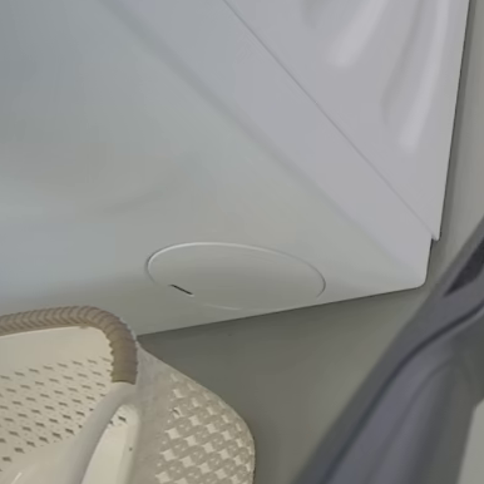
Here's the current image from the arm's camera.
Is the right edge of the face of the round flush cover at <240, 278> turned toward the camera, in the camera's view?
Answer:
Yep
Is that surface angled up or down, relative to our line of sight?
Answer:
Down
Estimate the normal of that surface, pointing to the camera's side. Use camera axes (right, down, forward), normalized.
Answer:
x=-0.21, y=0.87, z=-0.45
